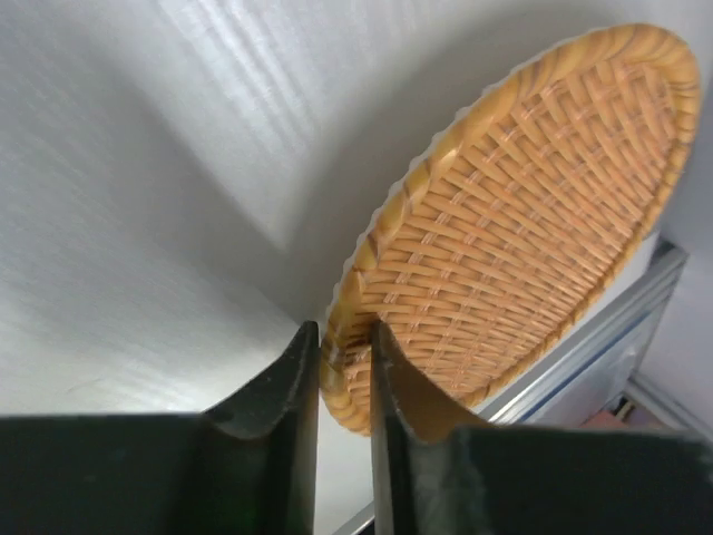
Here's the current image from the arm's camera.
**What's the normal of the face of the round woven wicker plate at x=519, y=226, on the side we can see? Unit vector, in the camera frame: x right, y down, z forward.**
x=0.48, y=0.58, z=-0.66

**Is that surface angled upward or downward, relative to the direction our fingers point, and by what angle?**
up by 9 deg

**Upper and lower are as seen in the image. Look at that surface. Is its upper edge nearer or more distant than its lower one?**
nearer

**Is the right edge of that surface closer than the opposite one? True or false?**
false

